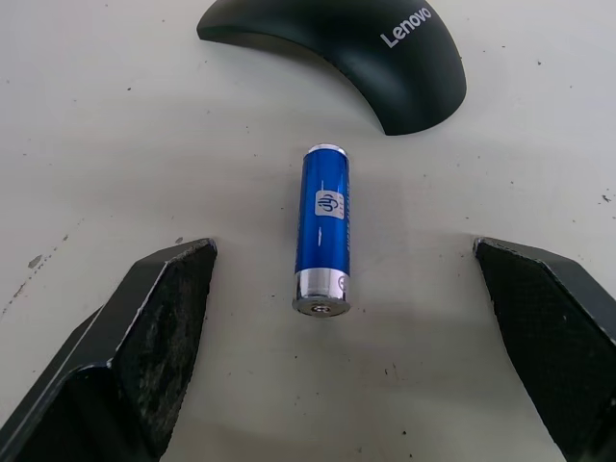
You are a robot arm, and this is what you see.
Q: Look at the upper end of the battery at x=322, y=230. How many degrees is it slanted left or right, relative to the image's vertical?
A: 1° right.
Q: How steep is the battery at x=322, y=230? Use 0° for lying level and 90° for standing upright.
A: 1°.
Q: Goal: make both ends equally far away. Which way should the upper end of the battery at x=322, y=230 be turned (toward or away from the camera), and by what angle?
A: Turn it 34° toward the camera.
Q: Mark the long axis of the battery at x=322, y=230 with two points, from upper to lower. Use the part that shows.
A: x=323, y=144 and x=321, y=316
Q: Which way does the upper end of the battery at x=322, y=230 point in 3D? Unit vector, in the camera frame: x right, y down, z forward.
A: [0.03, -0.84, 0.53]
